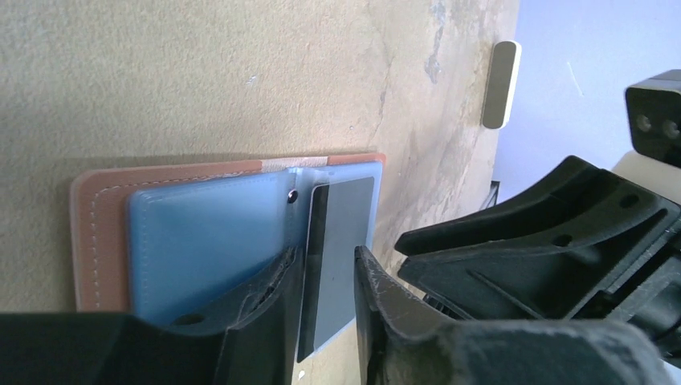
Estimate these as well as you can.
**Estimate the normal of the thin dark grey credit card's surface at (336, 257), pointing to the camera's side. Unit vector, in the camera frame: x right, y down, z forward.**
x=0.83, y=0.15, z=-0.53

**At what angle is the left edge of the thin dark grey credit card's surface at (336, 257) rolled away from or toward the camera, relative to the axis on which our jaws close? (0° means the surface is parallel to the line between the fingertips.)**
57° toward.

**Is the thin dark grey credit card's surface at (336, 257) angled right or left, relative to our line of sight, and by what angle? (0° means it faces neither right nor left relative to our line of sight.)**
59° right.

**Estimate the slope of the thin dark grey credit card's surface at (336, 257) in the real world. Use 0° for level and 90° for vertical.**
4°.

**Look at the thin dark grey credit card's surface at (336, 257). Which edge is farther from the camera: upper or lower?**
Lower.

